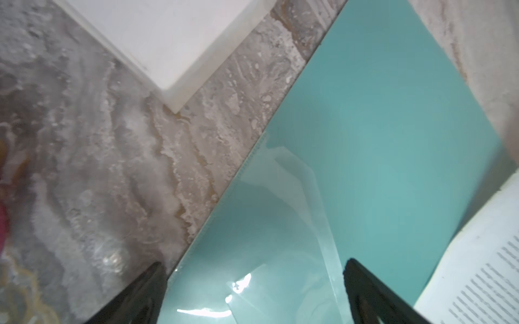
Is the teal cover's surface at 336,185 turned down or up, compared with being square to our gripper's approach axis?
up
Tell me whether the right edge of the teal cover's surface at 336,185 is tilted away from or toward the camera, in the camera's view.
away from the camera
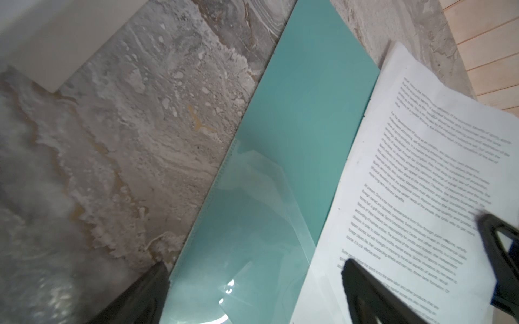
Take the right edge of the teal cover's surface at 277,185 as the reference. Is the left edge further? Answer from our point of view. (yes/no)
no
